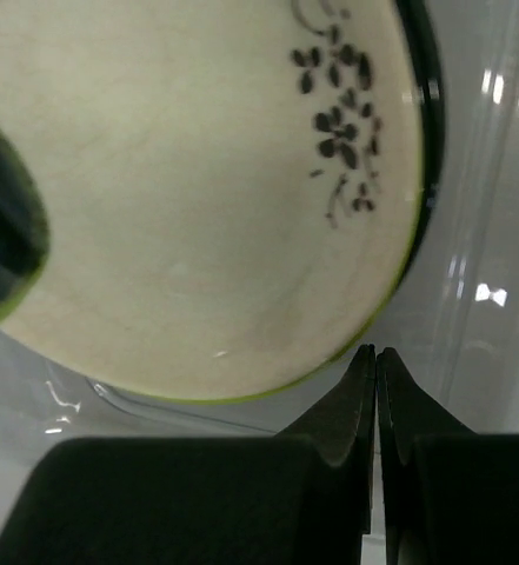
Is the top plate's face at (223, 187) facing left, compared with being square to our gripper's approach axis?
Yep
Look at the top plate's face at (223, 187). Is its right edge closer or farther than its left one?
Closer
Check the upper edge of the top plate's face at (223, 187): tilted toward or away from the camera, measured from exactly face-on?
Toward
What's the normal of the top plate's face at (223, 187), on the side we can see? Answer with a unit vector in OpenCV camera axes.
(-0.48, 0.39, -0.79)
